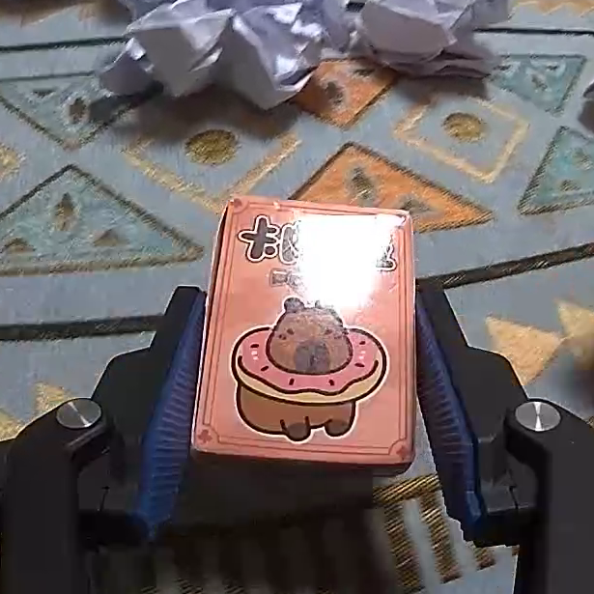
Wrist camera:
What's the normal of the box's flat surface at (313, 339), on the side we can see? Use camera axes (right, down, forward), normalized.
[0.05, -0.41, -0.91]
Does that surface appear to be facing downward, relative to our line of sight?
no
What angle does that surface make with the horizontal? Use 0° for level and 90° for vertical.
6°
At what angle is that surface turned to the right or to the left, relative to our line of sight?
4° right
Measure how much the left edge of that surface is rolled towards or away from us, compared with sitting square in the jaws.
3° towards
